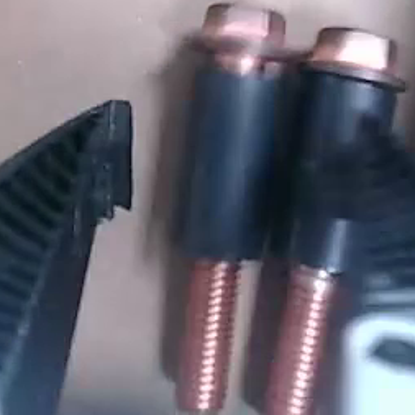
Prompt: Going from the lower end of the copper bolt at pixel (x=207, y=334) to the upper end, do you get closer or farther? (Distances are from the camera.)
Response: closer

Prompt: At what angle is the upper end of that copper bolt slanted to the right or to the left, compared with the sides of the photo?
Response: to the right by 7°

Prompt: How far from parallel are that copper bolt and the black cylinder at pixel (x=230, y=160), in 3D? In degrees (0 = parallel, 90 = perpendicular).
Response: 6°

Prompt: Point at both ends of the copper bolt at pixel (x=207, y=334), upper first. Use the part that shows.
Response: (x=217, y=259) and (x=197, y=414)

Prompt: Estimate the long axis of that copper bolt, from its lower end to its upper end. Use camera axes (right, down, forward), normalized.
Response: x=0.14, y=-0.97, z=-0.18

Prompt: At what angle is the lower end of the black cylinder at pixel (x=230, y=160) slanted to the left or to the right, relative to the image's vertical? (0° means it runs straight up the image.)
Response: to the left by 3°

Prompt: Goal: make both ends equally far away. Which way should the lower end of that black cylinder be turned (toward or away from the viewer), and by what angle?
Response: turn it toward the viewer by 3°

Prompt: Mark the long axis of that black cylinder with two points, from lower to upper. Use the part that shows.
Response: (x=225, y=261) and (x=236, y=65)

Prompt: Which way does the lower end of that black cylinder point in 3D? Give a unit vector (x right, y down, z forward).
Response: x=-0.07, y=0.99, z=0.11

